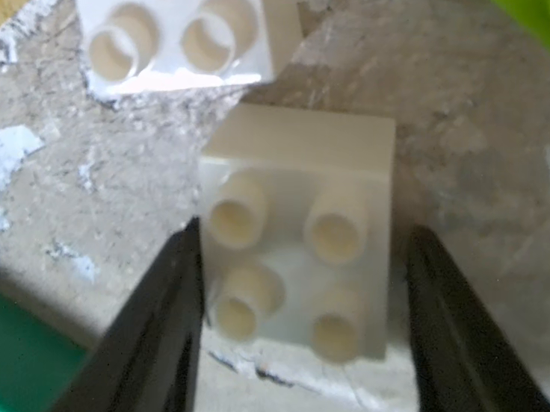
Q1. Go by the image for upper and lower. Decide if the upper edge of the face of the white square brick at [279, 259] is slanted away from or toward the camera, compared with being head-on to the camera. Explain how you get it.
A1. Normal (right, down, forward): x=-0.21, y=0.46, z=-0.86
Result: Toward

